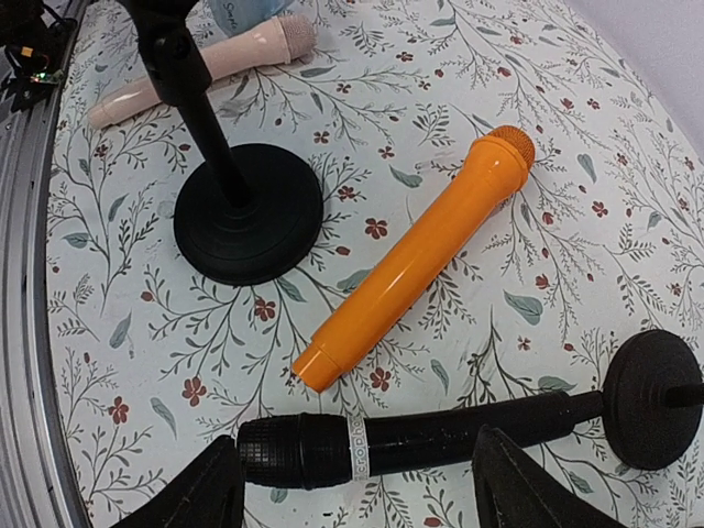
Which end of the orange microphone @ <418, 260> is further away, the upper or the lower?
Upper.
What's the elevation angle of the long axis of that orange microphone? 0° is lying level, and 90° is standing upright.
4°.
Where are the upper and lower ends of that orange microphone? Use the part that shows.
<523, 132> and <307, 384>
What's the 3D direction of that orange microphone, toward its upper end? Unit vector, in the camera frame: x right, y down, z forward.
[0.66, -0.72, 0.20]
